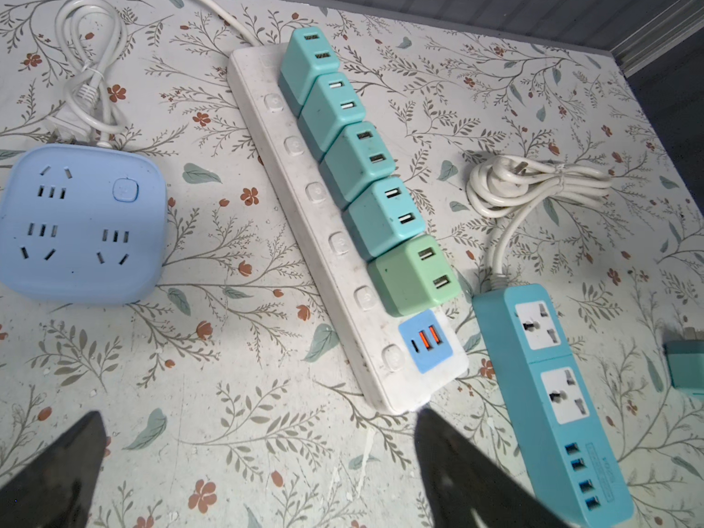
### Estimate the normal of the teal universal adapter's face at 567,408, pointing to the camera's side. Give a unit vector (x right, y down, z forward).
x=0.46, y=-0.30, z=-0.83

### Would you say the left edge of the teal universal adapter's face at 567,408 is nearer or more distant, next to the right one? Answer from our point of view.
nearer

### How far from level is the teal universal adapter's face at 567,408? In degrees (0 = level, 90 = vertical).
1 deg

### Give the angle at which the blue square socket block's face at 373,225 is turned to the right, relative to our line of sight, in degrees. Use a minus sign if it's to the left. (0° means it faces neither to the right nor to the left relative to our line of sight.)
-47

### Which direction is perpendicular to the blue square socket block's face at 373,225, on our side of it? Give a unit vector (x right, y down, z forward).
x=-0.75, y=0.31, z=-0.59

